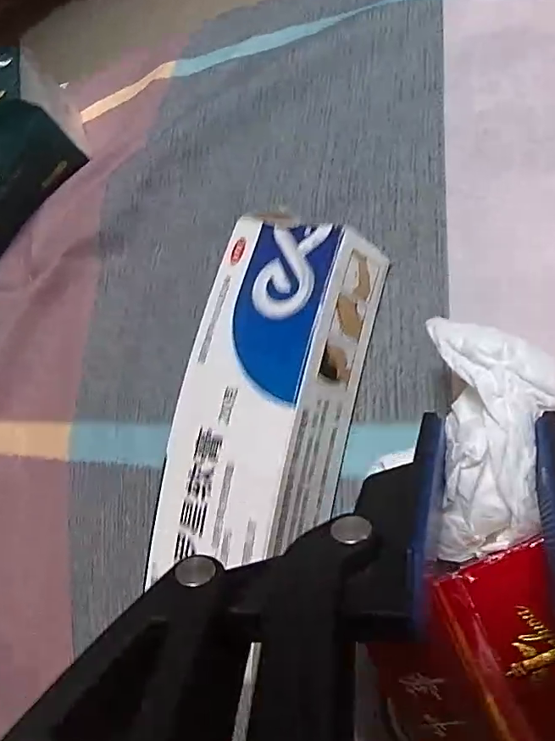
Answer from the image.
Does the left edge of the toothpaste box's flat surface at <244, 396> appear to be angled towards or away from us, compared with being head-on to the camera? away
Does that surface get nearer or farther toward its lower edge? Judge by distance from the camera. nearer
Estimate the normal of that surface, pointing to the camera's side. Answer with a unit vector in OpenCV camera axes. [-0.43, -0.30, -0.85]
